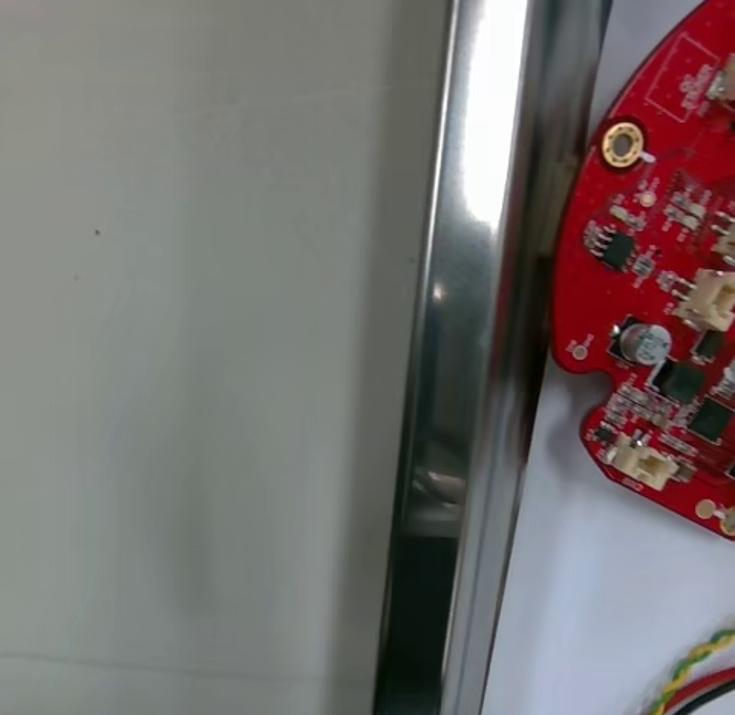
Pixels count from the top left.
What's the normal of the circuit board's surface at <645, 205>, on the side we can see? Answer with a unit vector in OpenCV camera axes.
(-0.02, 0.06, -1.00)
